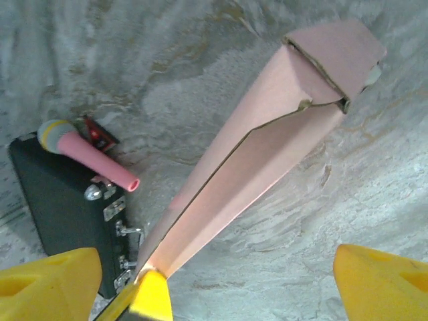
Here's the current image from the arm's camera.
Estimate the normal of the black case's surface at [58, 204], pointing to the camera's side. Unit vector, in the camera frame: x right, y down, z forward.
(-0.48, 0.43, -0.76)
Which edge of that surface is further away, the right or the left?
The left edge.
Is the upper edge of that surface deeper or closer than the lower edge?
Closer.
